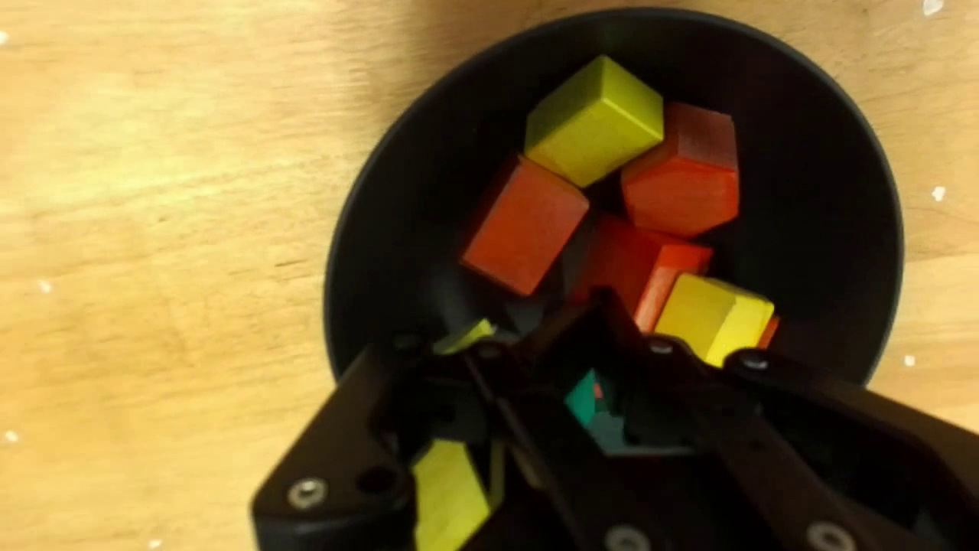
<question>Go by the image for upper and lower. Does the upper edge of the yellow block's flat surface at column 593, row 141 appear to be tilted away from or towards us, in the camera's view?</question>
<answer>towards</answer>
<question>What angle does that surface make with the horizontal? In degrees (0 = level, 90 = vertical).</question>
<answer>43°</answer>
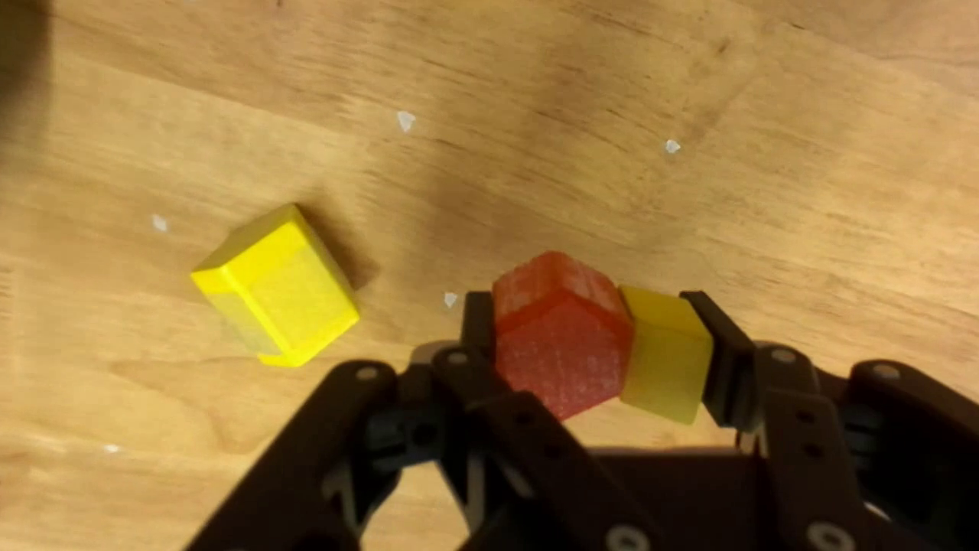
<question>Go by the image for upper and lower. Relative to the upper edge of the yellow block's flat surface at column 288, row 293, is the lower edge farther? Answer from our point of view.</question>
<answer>yes</answer>
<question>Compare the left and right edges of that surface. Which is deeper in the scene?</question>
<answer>right</answer>
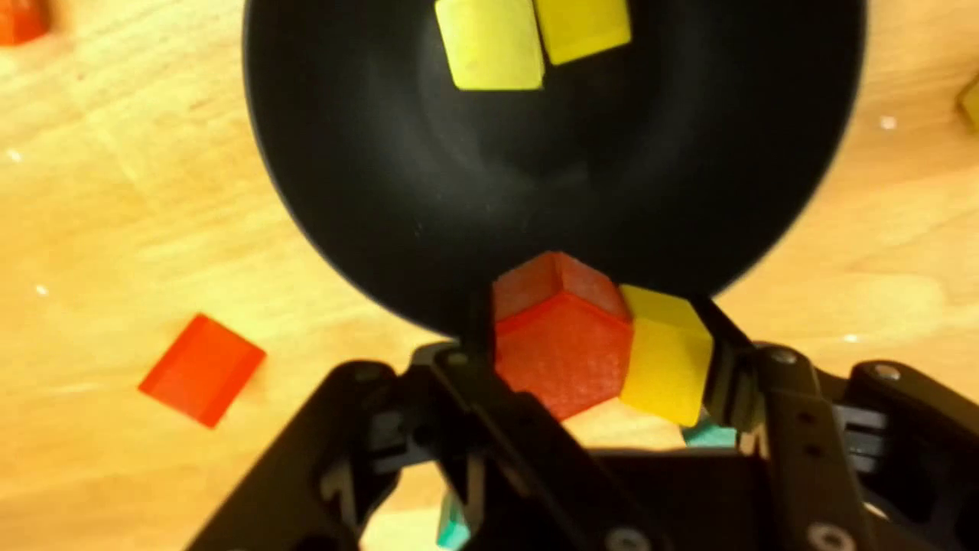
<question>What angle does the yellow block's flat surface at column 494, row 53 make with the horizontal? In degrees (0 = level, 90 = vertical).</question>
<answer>5°</answer>
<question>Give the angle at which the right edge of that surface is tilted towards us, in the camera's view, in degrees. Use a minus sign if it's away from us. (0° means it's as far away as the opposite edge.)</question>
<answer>2</answer>
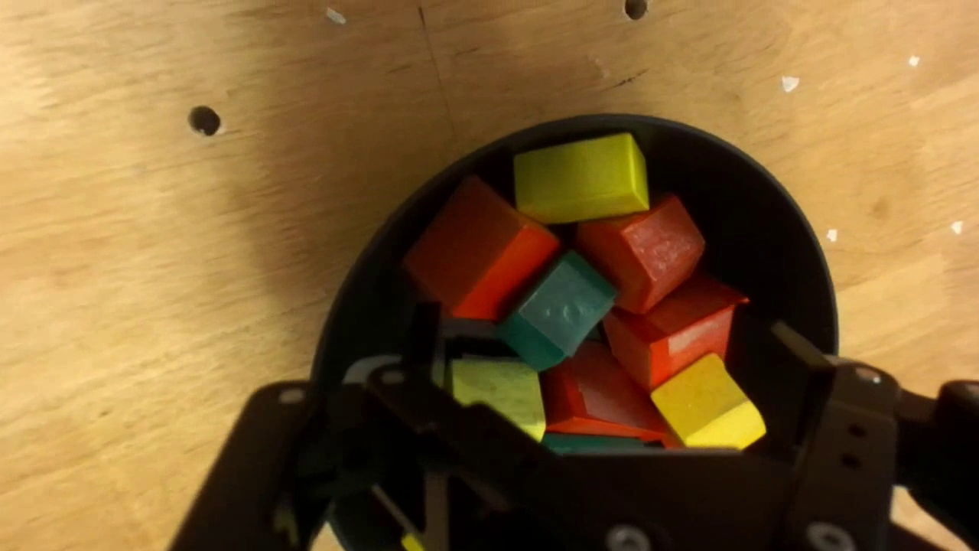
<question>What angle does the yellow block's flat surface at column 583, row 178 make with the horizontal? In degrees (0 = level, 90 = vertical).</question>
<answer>34°</answer>
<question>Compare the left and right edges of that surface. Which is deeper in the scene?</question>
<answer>left</answer>
